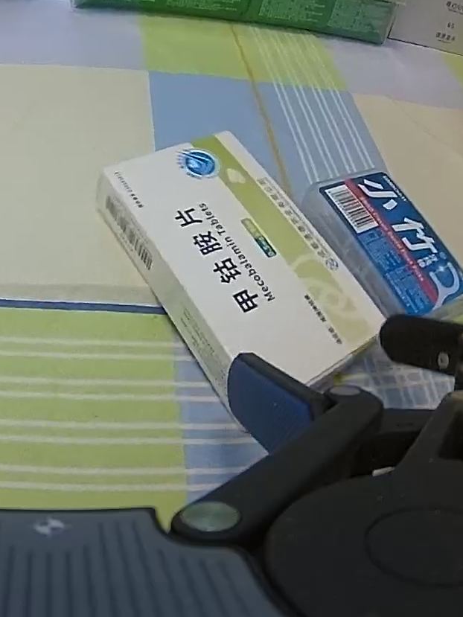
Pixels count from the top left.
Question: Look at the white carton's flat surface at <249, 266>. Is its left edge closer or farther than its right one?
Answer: closer

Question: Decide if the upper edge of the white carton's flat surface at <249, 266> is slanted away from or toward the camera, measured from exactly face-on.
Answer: away from the camera

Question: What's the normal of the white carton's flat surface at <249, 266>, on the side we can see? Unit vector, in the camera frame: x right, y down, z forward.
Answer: [0.27, -0.52, -0.81]

